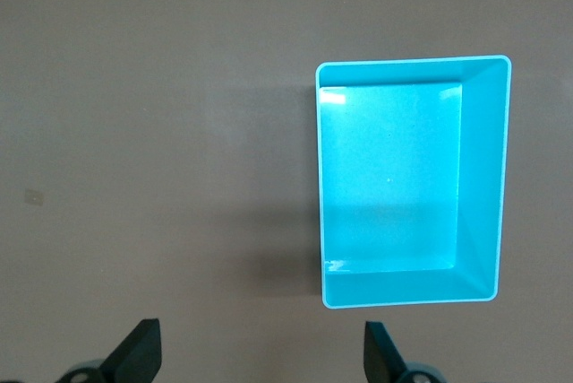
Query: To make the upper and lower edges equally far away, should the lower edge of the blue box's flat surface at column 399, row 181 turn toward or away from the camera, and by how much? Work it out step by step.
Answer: Normal (right, down, forward): (0.00, 0.12, -0.99)
Result: turn it toward the camera by 6 degrees
